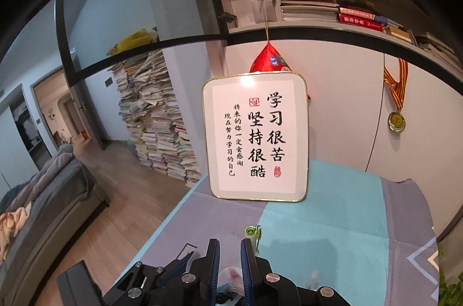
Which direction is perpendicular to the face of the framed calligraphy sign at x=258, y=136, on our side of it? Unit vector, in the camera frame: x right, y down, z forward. x=-0.28, y=0.12, z=-0.95
